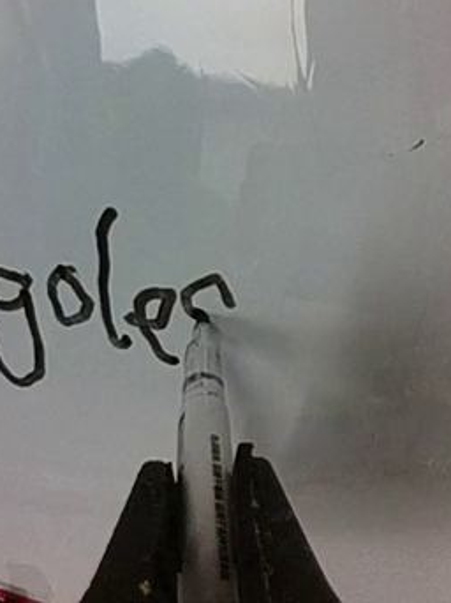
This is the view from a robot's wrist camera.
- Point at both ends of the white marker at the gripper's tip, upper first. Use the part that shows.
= (200, 321) and (207, 602)
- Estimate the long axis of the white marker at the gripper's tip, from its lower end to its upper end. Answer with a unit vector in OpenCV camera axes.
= [-0.05, -0.41, 0.91]
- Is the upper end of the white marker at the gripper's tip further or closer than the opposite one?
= further
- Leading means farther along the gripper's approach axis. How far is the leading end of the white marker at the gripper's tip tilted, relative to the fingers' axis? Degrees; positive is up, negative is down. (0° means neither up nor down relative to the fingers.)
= -14
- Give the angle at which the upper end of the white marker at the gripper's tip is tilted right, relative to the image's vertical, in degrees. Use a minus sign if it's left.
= -1
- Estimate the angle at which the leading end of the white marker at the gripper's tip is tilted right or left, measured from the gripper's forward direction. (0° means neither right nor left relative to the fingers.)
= 1° left
